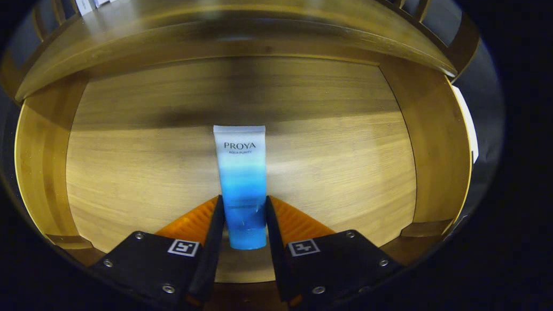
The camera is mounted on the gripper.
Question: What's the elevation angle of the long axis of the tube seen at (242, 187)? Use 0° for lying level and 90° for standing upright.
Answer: 6°.

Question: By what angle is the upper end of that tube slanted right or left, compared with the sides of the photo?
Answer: 5° left.

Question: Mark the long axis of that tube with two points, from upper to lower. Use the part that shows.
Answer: (238, 124) and (248, 250)

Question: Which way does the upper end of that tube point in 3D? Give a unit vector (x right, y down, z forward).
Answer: [-0.08, -1.00, -0.01]

